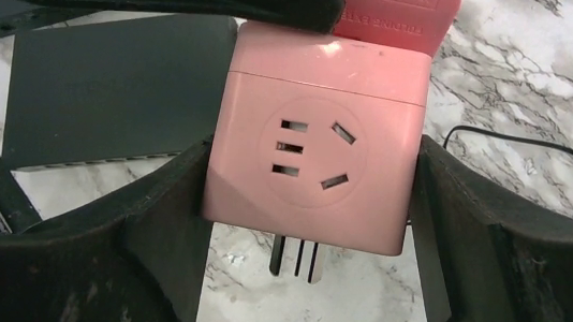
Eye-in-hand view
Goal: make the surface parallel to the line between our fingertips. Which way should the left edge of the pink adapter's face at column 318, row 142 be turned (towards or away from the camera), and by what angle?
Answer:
0°
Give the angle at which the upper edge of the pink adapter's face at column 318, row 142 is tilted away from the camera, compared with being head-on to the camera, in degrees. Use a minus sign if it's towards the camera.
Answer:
-3
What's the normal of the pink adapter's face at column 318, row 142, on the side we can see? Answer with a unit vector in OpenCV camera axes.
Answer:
[-0.13, 0.09, -0.99]
